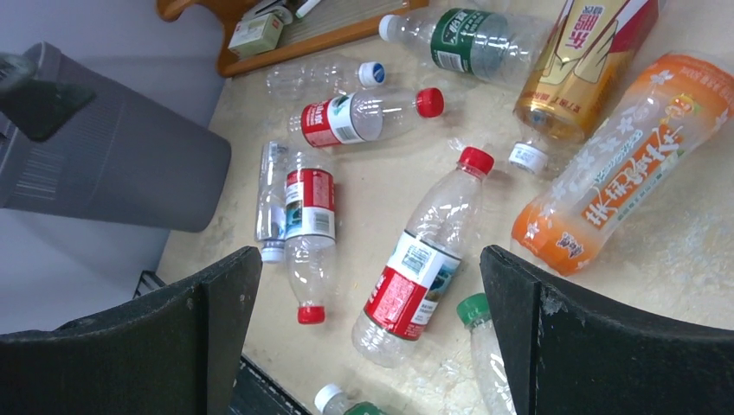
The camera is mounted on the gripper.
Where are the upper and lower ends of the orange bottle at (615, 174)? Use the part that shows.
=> (718, 60) and (535, 262)
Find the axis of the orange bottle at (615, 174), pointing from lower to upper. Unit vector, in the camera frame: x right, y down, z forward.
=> (0.59, -0.78, -0.22)
